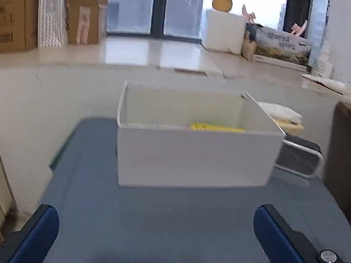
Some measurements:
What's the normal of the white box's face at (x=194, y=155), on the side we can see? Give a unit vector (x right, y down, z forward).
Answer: [0.12, 0.51, -0.85]
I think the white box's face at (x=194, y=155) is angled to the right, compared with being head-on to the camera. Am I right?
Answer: yep
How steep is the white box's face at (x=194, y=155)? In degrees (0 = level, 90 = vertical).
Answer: 89 degrees
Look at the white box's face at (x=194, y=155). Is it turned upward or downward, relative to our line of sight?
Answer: downward
